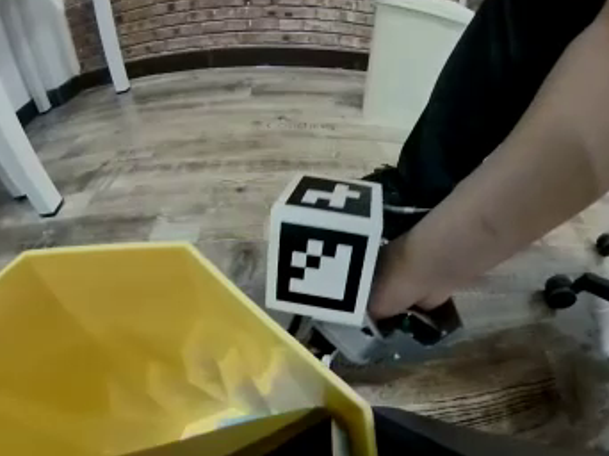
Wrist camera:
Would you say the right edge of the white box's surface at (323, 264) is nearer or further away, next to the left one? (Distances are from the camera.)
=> Nearer.
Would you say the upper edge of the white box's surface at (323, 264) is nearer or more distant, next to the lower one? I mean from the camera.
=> Nearer.
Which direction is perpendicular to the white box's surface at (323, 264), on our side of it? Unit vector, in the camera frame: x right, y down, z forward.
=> x=-0.20, y=0.21, z=-0.96
